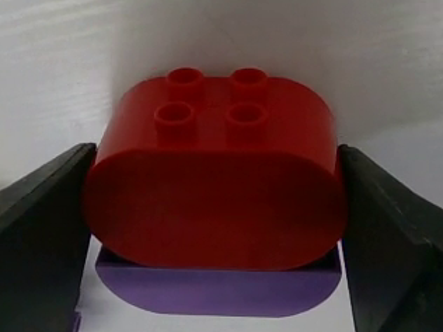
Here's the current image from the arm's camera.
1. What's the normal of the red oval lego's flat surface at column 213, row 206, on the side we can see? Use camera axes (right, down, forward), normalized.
[-0.09, 0.60, -0.79]
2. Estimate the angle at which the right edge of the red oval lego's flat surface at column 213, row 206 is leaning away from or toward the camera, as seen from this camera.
Toward by 8 degrees.
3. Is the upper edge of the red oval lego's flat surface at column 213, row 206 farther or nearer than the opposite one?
Nearer.
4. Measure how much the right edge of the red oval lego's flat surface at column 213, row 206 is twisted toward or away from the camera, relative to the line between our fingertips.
Toward by 4 degrees.
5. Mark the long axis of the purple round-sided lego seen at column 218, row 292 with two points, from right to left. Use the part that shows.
column 342, row 297 and column 93, row 286
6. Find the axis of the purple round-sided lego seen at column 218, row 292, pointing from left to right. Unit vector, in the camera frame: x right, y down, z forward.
[0.99, 0.03, -0.10]
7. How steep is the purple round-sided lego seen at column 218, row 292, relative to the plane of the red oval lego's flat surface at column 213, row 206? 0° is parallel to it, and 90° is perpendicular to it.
0 degrees.
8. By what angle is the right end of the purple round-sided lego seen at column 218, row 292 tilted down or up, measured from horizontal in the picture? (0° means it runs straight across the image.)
Down by 3 degrees.
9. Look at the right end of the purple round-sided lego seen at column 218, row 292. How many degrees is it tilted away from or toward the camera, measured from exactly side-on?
Toward by 6 degrees.
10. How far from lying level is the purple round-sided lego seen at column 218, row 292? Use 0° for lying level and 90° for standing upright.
0 degrees.
